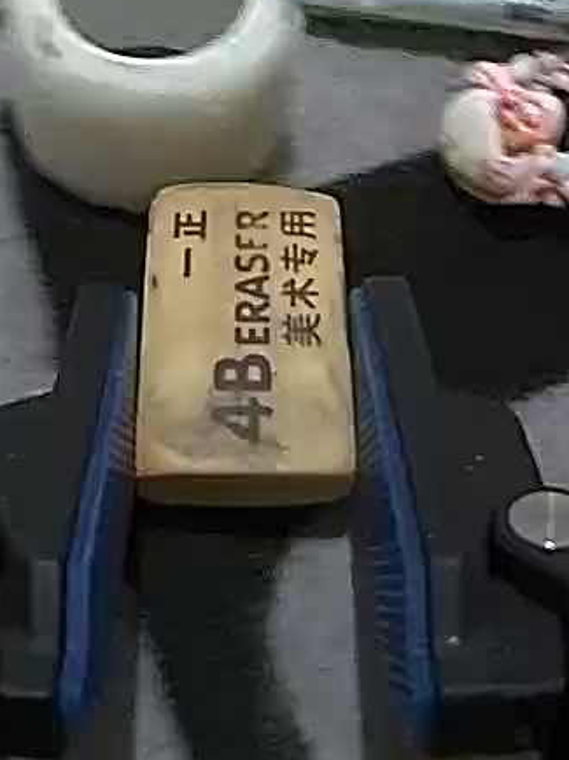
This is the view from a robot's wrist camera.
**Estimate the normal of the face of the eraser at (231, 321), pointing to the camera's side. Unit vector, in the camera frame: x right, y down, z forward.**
(0.02, -0.47, -0.88)

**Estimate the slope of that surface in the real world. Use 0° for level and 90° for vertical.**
6°

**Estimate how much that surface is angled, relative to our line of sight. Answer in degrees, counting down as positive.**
-31

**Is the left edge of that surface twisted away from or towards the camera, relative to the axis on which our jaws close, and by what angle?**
away by 1°

